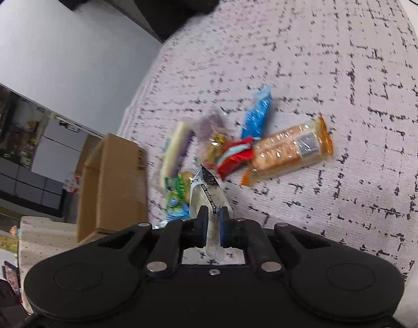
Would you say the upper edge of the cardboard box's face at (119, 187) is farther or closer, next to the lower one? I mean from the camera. Farther.
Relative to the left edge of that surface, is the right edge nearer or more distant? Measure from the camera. More distant.
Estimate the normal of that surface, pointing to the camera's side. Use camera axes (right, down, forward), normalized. (0.71, -0.48, -0.51)
